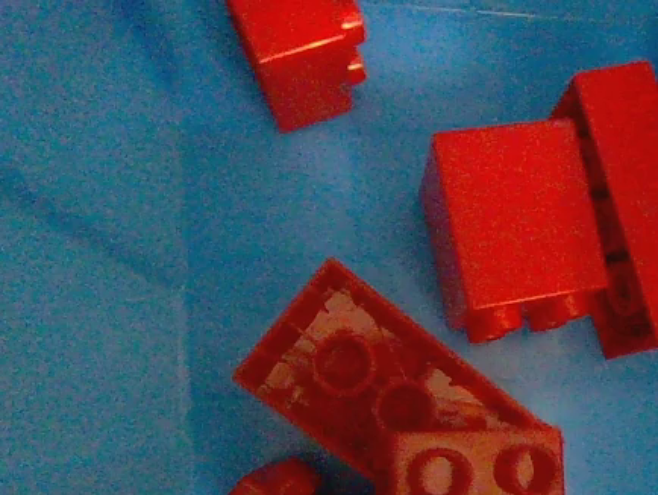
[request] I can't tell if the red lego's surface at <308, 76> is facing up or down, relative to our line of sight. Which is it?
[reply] Down
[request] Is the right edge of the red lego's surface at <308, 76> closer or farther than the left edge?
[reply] Farther
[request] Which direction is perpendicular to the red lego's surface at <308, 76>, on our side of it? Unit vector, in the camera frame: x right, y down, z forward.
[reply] (0.38, 0.87, -0.32)
